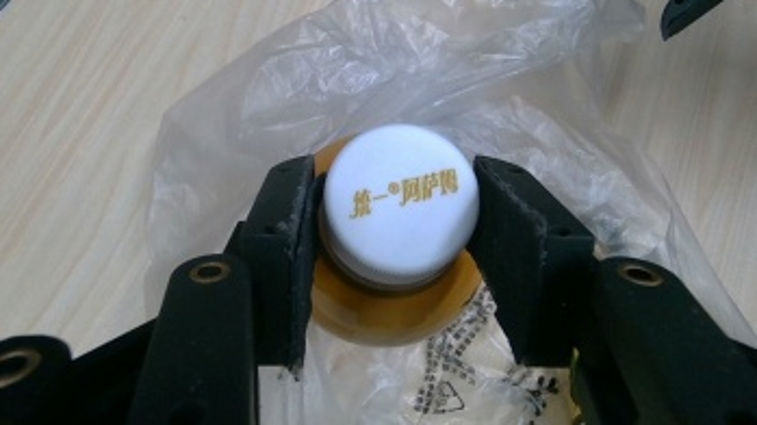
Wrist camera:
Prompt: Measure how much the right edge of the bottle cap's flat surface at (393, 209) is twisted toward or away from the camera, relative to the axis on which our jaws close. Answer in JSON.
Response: {"direction": "away", "degrees": 2}

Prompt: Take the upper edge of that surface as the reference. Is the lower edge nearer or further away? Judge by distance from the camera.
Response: nearer

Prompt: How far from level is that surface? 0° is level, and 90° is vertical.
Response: 1°

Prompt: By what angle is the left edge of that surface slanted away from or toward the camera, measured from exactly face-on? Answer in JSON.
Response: {"direction": "toward", "degrees": 7}

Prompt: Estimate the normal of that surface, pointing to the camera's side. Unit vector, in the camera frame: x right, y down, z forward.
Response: (0.09, -0.19, -0.98)

